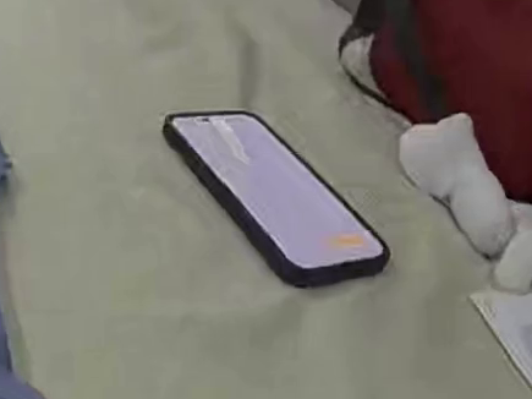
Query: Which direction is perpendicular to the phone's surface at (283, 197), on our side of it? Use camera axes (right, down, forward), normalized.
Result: x=0.31, y=-0.82, z=-0.49
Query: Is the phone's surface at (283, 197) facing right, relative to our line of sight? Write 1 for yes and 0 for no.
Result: 1
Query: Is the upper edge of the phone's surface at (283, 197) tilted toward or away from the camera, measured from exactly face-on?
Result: Away
